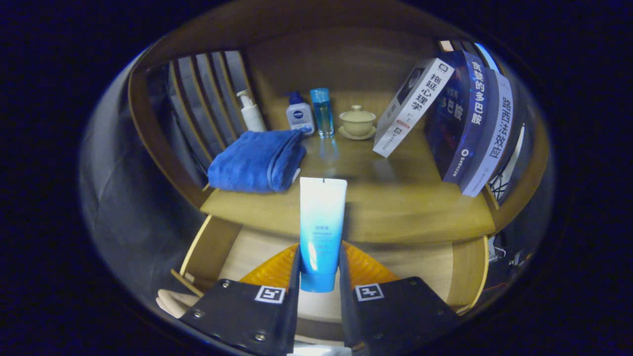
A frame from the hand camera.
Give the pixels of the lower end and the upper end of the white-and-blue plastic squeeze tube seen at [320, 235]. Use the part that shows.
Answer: [317, 293] and [323, 177]
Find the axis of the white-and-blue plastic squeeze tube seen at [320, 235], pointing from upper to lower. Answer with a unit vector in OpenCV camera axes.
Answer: (-0.04, 0.99, -0.09)
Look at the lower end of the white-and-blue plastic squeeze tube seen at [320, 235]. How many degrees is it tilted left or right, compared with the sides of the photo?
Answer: left by 3°
